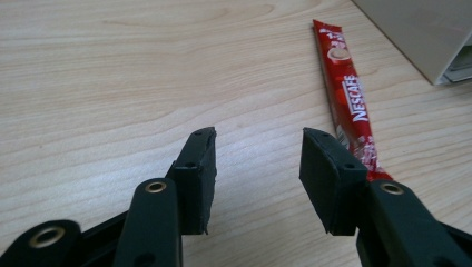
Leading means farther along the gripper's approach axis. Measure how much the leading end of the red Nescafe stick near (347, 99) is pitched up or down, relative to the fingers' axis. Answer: 38° up
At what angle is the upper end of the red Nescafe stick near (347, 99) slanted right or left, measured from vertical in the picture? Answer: 17° left
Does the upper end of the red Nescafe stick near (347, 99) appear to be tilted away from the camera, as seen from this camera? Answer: yes
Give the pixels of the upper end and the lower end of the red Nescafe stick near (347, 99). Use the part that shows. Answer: (322, 16) and (372, 183)
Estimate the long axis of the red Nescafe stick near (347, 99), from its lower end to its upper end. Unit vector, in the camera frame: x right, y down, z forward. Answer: x=0.04, y=-0.82, z=0.57
